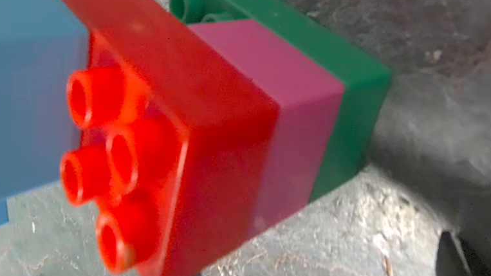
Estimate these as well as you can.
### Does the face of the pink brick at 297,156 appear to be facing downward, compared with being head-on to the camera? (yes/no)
Yes.

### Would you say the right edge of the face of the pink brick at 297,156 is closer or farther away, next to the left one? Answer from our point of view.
Farther away.

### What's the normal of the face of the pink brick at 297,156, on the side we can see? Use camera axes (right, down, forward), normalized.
(0.62, 0.56, -0.55)

